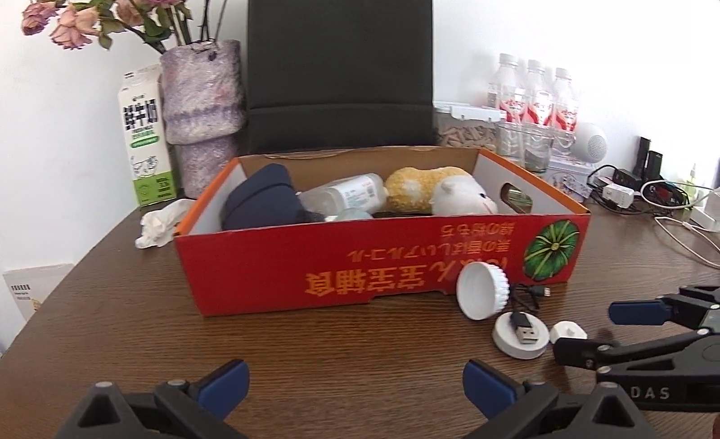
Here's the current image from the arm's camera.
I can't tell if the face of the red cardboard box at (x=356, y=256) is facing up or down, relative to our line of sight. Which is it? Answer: down
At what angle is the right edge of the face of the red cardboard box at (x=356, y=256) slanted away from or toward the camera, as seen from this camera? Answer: 9 degrees away from the camera
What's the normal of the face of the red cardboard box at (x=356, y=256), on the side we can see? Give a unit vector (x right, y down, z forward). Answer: [0.14, 0.45, -0.88]
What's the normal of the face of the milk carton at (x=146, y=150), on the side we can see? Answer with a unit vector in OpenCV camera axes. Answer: [0.32, 0.36, -0.87]
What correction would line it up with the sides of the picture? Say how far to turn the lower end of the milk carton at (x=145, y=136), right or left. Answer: turn it 10 degrees left
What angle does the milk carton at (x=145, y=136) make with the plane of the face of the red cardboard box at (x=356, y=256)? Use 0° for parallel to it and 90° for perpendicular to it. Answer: 4 degrees
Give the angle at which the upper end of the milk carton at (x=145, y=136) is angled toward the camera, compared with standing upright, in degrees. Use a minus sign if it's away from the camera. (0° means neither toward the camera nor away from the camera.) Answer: -1
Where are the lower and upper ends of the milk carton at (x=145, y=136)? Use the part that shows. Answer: (x=160, y=202) and (x=136, y=69)
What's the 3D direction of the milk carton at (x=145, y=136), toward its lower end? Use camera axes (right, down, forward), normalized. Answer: [0.03, 0.92, 0.39]
